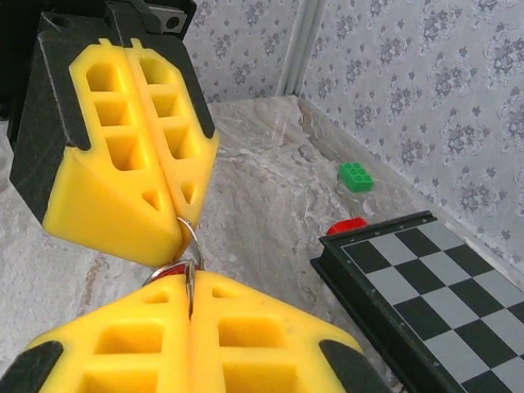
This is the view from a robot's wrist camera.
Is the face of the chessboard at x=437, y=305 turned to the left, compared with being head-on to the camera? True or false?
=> False.
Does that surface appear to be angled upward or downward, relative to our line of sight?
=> Up.
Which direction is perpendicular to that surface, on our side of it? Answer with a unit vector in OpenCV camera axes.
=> x=0.22, y=-0.75, z=-0.63
